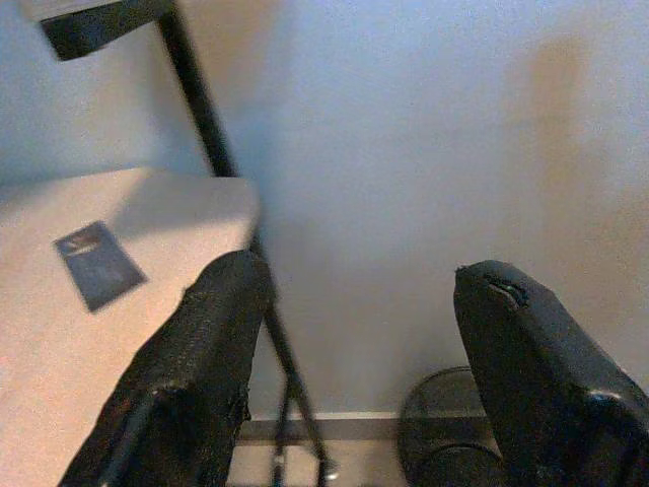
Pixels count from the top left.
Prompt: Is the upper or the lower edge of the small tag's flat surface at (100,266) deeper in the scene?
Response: Upper.

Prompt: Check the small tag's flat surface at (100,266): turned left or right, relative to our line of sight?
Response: Left.

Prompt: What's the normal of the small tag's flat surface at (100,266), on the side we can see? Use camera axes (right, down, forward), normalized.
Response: [-0.22, -0.71, -0.67]

